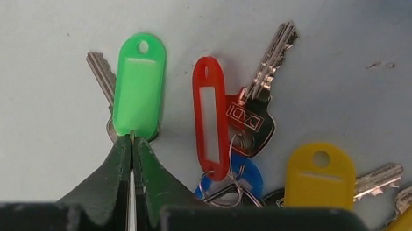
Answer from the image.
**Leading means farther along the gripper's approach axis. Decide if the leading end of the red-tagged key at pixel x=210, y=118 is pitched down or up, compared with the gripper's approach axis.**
Up

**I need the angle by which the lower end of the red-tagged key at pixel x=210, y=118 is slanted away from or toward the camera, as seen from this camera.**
7 degrees away from the camera

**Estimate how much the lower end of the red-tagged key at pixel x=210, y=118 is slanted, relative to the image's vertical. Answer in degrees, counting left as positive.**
-3

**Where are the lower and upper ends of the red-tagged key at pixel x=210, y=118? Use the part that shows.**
x=213, y=180 and x=207, y=56

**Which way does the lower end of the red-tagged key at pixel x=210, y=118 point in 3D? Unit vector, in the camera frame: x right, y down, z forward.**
x=0.05, y=0.99, z=0.11

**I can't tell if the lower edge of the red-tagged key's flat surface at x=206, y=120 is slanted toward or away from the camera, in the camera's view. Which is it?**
Away from the camera

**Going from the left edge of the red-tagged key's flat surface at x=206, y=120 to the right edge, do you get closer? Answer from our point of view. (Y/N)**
Y

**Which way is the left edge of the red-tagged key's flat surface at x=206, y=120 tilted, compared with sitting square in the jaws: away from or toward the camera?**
Away from the camera

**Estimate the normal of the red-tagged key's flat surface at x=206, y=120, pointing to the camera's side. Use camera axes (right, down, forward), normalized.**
x=-0.80, y=0.12, z=-0.59

